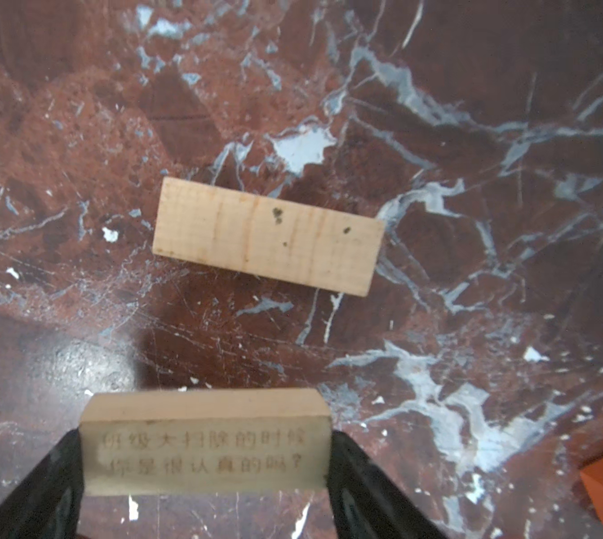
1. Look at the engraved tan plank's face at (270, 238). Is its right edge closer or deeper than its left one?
deeper
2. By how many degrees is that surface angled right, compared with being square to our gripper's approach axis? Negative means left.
-3
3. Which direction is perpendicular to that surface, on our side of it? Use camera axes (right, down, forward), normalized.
[0.28, 0.14, -0.95]
